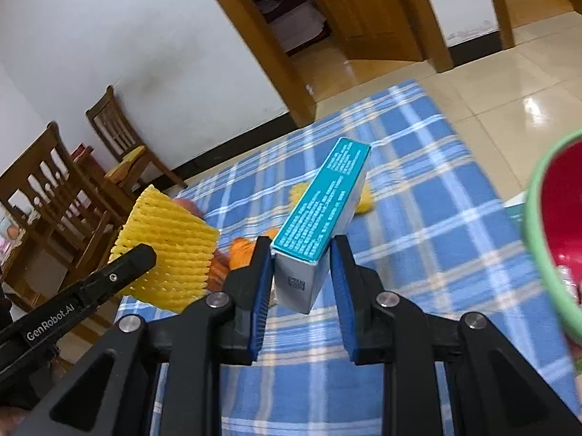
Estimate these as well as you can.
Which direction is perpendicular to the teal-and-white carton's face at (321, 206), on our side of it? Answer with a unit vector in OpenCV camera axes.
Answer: x=-0.01, y=-0.63, z=-0.78
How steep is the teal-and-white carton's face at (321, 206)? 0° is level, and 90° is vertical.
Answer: 30 degrees
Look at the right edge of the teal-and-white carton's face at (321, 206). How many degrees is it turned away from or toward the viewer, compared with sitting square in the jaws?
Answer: 0 degrees
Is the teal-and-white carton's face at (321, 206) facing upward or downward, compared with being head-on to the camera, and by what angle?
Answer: 41 degrees up
